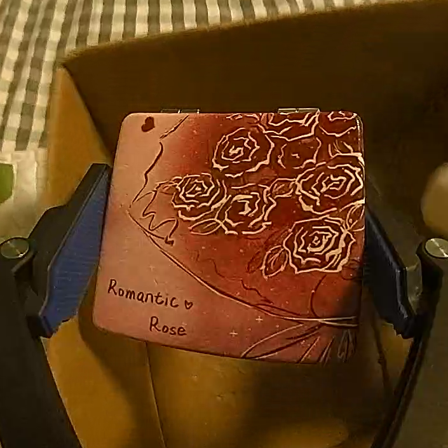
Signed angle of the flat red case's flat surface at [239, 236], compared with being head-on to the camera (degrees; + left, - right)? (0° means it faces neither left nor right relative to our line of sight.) 9
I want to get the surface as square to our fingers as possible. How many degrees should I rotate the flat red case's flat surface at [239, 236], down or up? Turn it 43 degrees down
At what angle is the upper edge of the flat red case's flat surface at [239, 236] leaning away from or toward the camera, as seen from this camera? 3 degrees away
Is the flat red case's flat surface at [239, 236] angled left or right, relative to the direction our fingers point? Left
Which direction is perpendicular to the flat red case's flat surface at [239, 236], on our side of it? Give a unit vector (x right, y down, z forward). (-0.20, -0.09, -0.98)
